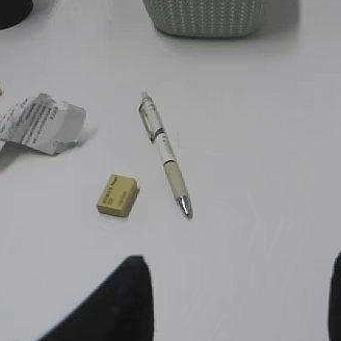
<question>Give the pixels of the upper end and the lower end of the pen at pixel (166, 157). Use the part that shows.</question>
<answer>(141, 93) and (190, 218)</answer>
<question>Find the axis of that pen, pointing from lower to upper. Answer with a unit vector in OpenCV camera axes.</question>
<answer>[-0.27, -0.72, 0.64]</answer>
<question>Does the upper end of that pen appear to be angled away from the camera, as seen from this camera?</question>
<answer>yes</answer>
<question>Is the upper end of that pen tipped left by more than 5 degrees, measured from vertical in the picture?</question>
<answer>yes</answer>
